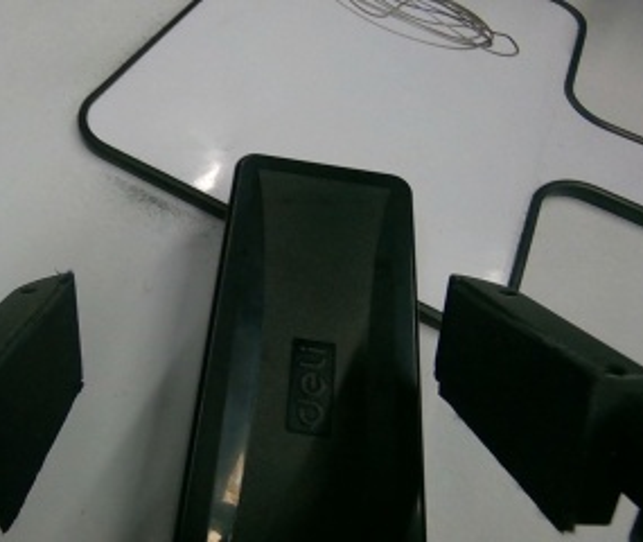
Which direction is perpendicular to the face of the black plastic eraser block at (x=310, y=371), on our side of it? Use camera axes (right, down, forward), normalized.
(0.24, -0.41, -0.88)
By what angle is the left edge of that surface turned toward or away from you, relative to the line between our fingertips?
3° toward.
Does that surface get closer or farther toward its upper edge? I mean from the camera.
Farther.
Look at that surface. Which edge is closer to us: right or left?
Left.
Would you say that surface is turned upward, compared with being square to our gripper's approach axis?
Yes.
